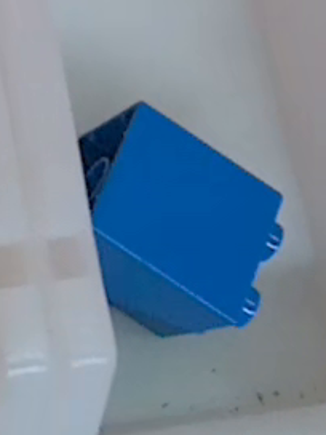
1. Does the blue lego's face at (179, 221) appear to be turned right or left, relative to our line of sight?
right
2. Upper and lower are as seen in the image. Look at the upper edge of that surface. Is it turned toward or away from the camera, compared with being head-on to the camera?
away from the camera
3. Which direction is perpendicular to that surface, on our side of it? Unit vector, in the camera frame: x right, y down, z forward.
x=0.48, y=-0.20, z=-0.85
